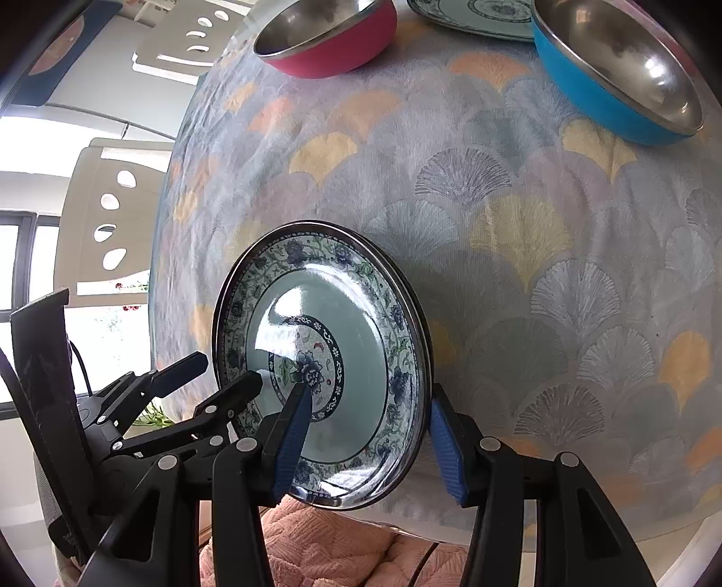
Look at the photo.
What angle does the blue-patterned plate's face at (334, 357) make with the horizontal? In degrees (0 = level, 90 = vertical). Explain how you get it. Normal (right, down, forward): (-0.43, -0.01, -0.90)
Up: (-0.42, -0.03, -0.91)
Result: 1°
